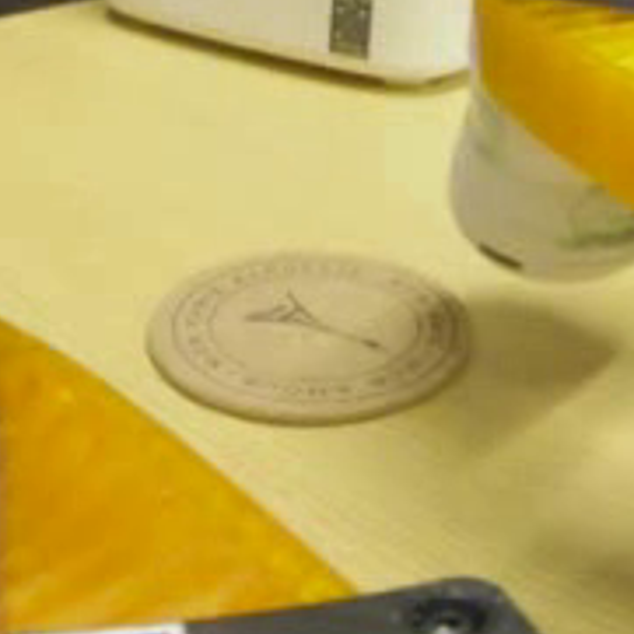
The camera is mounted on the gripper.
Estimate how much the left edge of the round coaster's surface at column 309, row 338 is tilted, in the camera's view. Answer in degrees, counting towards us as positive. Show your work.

Normal (right, down, forward): (0.03, -0.83, -0.56)
Result: 3

